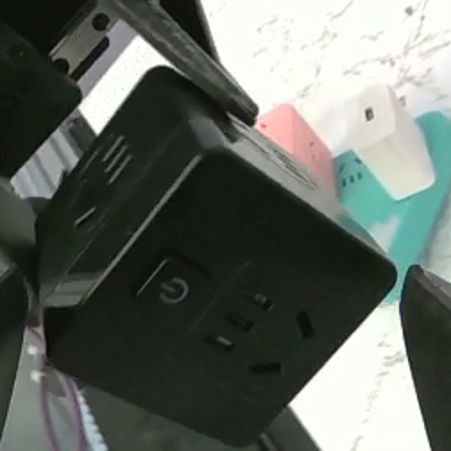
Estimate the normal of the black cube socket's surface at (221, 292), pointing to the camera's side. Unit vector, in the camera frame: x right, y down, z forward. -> [0.25, 0.46, -0.85]
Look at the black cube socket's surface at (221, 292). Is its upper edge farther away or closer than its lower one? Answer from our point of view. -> Closer.
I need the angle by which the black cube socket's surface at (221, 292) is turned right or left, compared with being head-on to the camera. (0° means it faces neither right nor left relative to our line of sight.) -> 17° right.
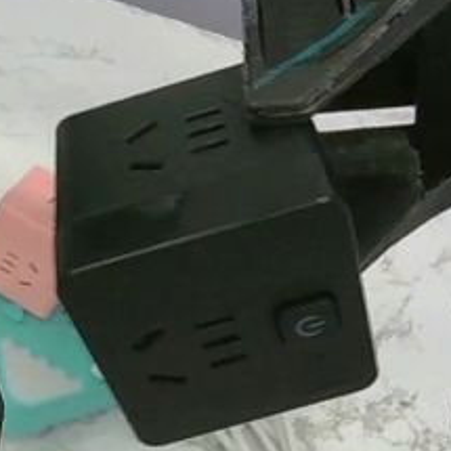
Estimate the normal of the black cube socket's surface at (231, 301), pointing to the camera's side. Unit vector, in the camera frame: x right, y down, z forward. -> [0.14, 0.59, -0.80]
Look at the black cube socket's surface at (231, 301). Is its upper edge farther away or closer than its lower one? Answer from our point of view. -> Closer.
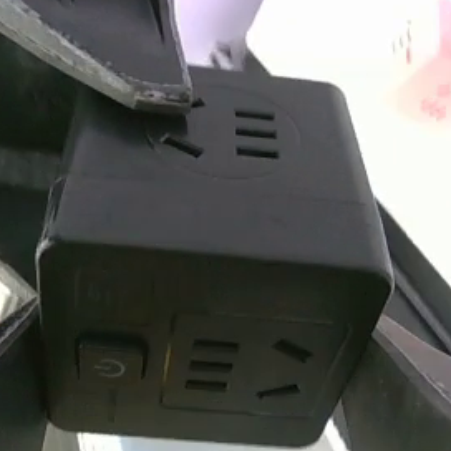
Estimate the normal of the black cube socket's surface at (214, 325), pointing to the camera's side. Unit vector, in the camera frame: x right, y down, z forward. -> [0.01, 0.68, -0.73]
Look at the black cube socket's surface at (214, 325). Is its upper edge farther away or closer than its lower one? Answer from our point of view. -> Closer.
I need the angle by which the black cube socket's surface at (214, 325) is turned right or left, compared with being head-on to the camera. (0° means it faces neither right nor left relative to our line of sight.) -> 0°.
